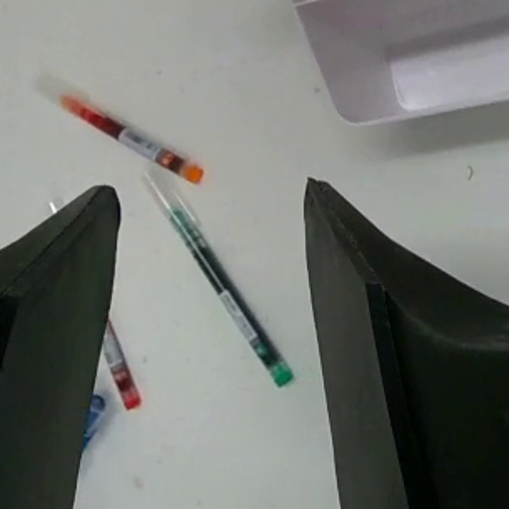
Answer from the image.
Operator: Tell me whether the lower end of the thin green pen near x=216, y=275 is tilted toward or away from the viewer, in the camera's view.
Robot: Toward
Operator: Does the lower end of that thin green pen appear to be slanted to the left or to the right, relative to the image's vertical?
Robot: Right
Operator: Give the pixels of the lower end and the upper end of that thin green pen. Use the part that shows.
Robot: x=286, y=385 and x=151, y=171
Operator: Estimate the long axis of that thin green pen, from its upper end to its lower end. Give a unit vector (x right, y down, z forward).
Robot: [0.55, 0.82, -0.16]
